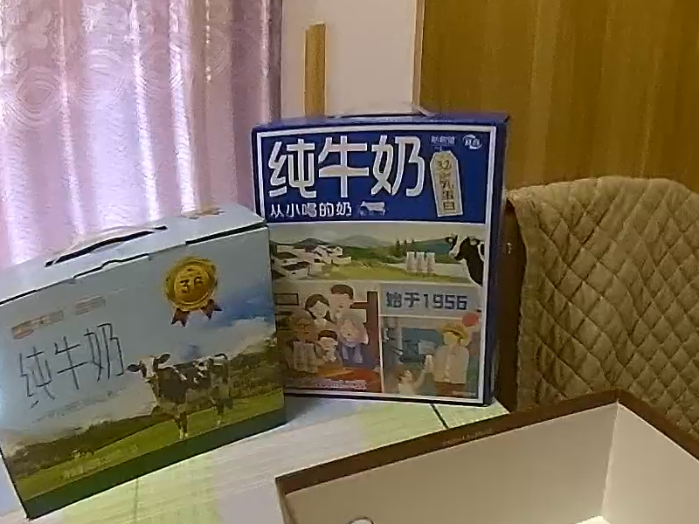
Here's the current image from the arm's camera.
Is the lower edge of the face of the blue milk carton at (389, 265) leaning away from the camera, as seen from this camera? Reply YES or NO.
YES
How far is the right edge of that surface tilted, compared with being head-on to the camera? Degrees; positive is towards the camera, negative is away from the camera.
13
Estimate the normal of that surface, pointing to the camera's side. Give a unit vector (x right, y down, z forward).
[-0.27, 0.29, -0.92]
